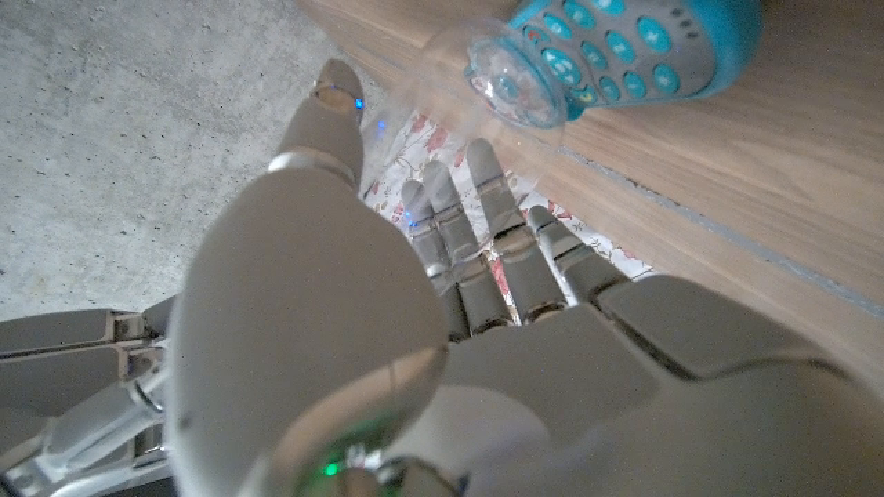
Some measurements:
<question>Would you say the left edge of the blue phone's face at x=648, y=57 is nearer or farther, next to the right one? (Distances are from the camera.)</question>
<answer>farther</answer>
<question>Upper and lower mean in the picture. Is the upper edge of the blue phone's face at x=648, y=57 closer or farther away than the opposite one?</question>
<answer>closer</answer>
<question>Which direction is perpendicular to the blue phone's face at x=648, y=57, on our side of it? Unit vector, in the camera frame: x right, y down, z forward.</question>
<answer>(-0.59, 0.79, 0.17)</answer>
